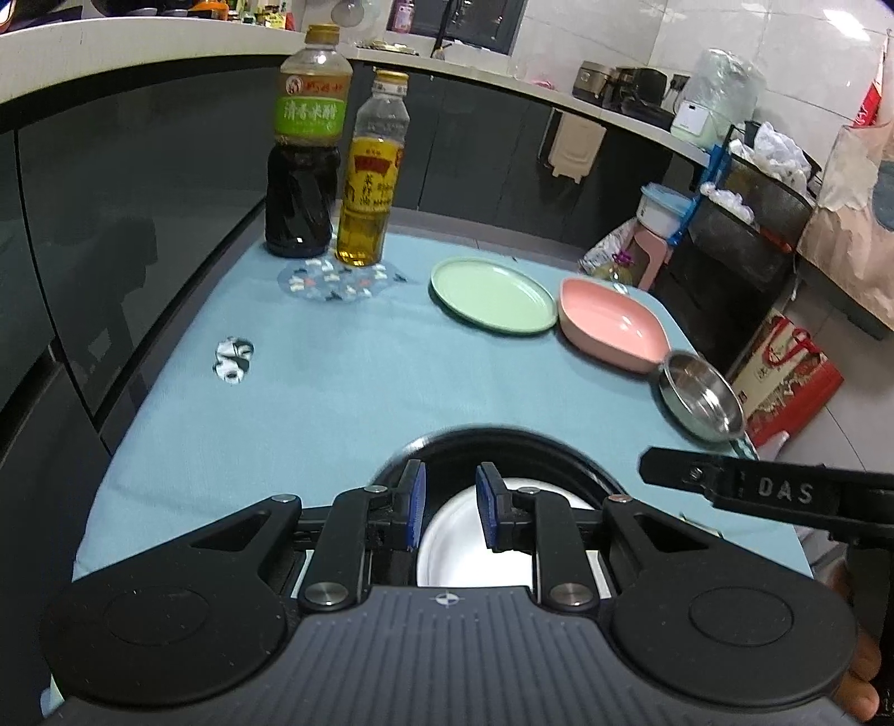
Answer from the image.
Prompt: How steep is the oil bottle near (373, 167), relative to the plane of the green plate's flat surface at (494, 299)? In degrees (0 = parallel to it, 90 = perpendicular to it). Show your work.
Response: Ends: upper (394, 71); lower (356, 266)
Axis, lower to upper (right, down, forward): x=0.24, y=-0.78, z=-0.58
Other normal: x=0.21, y=-0.73, z=-0.65
Result: 85 degrees

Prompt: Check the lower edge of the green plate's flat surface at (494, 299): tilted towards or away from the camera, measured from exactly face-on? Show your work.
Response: Normal (right, down, forward): x=0.21, y=-0.73, z=-0.65
Result: towards the camera

